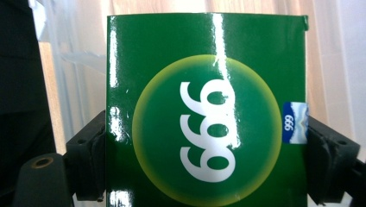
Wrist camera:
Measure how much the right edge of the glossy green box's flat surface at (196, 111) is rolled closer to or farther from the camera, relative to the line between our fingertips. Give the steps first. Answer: Normal (right, down, forward): [0.01, 0.03, -1.00]
Line between the fingertips: [1.00, 0.01, 0.01]
Result: 0 deg.
